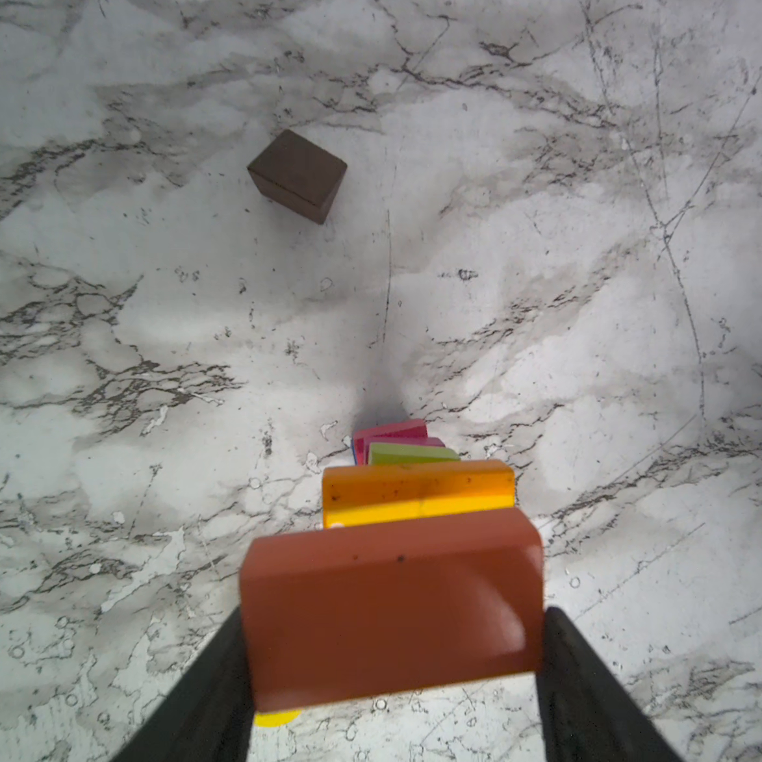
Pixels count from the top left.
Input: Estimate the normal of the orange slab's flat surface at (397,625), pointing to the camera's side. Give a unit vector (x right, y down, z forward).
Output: (0.05, 0.15, -0.99)
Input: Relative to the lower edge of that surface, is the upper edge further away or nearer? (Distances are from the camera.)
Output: Nearer
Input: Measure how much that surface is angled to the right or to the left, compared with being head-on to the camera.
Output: 6 degrees to the right
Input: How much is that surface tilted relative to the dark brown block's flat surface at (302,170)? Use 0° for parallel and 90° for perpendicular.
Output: 49 degrees
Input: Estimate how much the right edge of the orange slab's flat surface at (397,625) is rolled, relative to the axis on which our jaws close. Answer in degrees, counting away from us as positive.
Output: 4
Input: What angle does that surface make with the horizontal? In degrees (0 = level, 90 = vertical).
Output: 4 degrees
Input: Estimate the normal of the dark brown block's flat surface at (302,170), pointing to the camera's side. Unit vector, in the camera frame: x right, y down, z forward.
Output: (0.38, -0.56, -0.73)
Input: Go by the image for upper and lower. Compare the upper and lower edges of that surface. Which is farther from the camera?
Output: The upper edge
